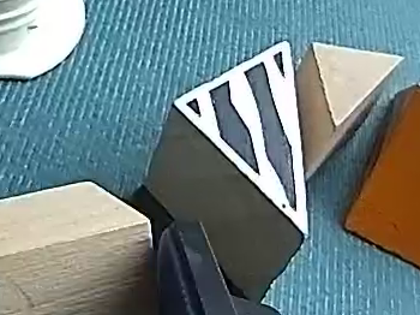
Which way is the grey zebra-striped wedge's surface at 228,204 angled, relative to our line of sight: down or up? Down
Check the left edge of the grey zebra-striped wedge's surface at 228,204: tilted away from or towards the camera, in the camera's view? Away from the camera
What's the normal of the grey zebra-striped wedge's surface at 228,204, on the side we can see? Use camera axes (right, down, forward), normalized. (-0.69, 0.39, -0.62)
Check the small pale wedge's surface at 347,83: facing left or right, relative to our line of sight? Right
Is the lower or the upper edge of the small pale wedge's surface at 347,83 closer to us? The lower edge
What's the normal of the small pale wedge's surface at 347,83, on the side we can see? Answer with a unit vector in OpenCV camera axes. (0.28, -0.58, -0.76)
